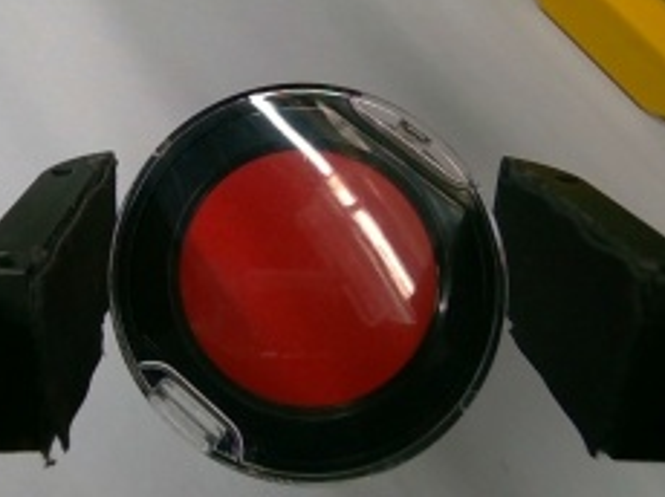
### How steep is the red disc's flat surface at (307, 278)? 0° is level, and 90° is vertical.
2 degrees.

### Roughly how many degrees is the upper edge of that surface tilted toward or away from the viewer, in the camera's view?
6 degrees away.

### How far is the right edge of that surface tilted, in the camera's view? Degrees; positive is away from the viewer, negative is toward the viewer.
3

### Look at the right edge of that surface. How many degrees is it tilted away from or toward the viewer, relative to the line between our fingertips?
3 degrees toward.

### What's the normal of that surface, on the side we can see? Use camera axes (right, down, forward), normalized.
[0.09, -0.15, -0.98]

